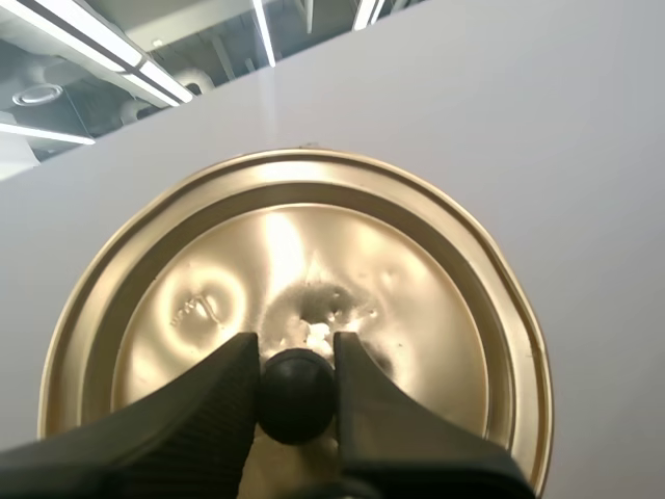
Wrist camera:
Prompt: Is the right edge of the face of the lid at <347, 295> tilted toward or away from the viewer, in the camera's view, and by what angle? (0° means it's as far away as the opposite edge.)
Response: Away from the viewer by 3°

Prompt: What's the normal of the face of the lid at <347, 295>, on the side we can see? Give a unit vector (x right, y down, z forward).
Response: (0.02, -0.19, -0.98)

